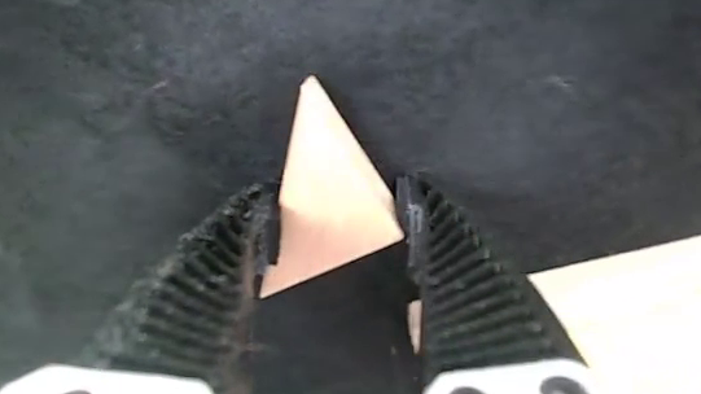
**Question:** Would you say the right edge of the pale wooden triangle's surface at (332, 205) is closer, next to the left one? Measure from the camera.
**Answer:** Yes.

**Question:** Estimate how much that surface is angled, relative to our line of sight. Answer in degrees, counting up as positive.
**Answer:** -26

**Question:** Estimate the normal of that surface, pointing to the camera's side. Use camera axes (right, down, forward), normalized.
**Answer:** x=-0.16, y=0.42, z=-0.90

